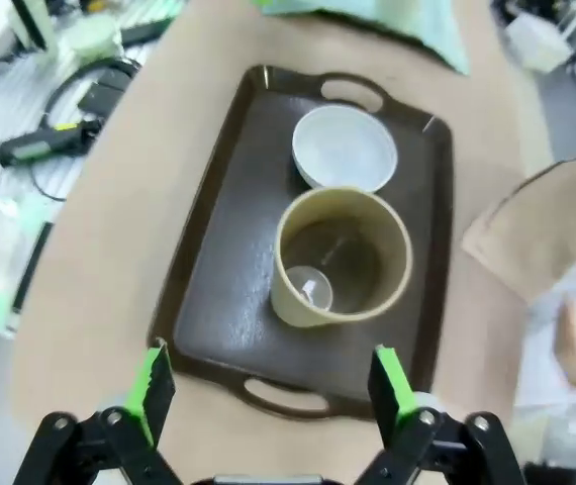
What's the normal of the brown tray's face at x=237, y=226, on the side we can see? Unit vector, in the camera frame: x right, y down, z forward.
[0.13, -0.33, -0.93]

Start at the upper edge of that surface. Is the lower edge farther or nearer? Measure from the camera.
Nearer.

